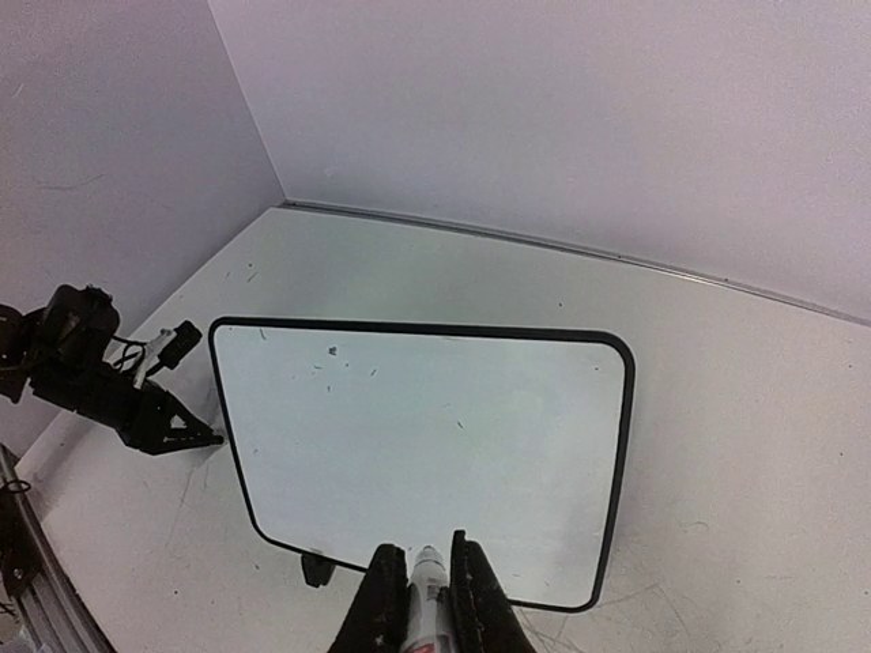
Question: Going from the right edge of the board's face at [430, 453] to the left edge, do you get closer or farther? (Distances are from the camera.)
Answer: Farther

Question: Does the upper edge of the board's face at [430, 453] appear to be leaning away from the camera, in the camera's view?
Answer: No

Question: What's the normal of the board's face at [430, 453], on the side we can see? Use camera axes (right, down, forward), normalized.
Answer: [-0.31, 0.30, -0.90]

